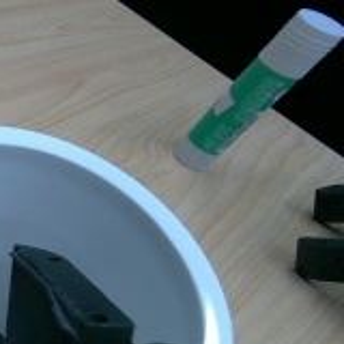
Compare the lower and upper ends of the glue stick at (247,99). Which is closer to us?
The upper end.
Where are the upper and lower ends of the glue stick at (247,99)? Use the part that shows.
(330,17) and (184,164)
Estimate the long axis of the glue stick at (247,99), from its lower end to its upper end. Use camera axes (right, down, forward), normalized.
[0.56, -0.67, -0.49]
